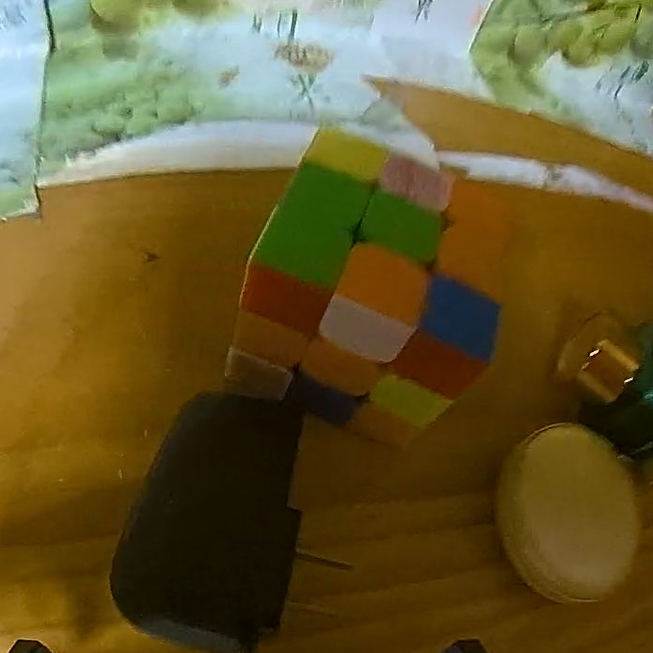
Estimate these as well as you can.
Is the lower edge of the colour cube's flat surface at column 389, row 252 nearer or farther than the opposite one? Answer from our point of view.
nearer
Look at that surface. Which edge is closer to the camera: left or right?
the left edge
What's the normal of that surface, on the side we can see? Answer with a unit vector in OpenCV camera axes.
[0.25, -0.51, -0.82]
